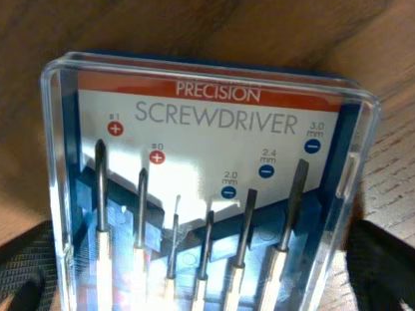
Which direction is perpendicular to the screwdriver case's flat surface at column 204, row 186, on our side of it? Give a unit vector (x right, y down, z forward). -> (-0.01, 0.41, -0.91)
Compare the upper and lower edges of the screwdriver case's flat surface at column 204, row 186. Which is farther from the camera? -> The lower edge.
